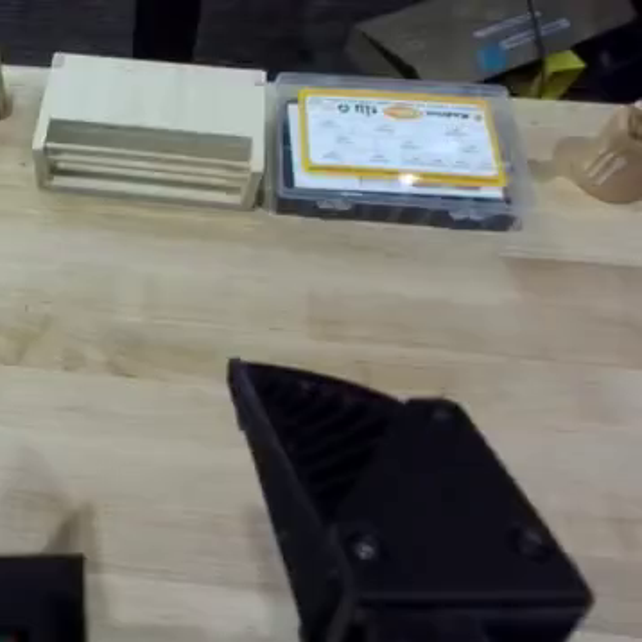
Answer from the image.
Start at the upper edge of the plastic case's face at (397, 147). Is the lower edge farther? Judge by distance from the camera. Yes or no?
no

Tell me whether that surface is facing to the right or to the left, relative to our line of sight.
right

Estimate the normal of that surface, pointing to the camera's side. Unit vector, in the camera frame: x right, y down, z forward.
x=0.28, y=-0.44, z=-0.85

